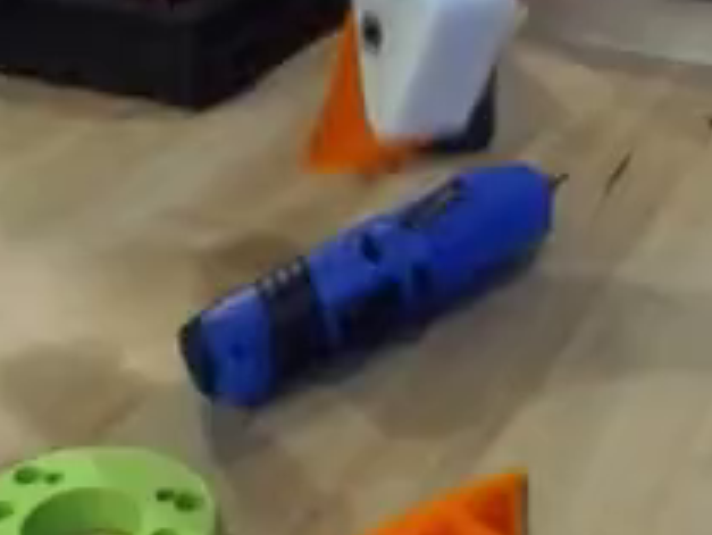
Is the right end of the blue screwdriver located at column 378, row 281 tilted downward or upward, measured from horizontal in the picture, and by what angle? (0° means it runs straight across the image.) Upward by 28 degrees.
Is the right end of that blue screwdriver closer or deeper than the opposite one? Deeper.
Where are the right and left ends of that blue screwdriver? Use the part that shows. column 562, row 184 and column 192, row 379
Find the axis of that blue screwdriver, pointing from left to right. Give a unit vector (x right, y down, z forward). x=0.73, y=-0.37, z=0.58
